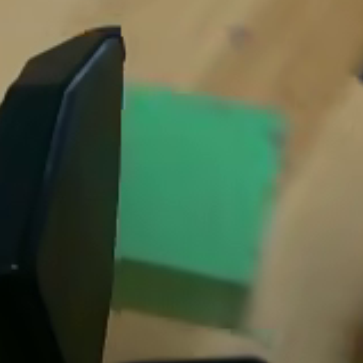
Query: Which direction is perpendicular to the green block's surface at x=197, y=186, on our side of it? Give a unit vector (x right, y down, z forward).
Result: x=-0.06, y=-0.35, z=-0.94
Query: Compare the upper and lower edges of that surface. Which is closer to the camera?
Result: Lower.
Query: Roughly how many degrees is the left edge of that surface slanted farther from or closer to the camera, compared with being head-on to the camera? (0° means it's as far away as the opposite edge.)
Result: Farther by 3°.
